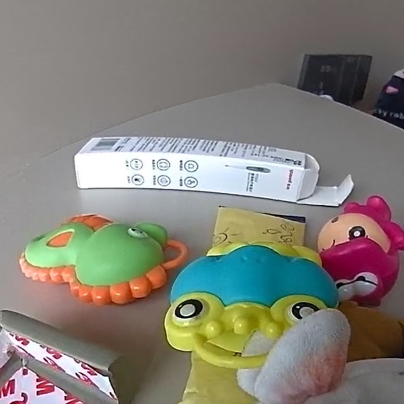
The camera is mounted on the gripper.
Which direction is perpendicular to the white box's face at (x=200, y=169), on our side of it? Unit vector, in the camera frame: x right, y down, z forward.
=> [-0.20, 0.47, -0.86]
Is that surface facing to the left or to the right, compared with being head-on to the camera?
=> to the left
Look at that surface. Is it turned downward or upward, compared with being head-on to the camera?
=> downward
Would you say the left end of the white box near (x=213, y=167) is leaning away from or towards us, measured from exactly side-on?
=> away from us
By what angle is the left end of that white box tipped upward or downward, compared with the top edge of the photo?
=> 6° upward
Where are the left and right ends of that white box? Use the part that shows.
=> (x=74, y=162) and (x=351, y=191)
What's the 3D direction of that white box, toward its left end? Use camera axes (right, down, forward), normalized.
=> [-0.98, -0.14, 0.16]
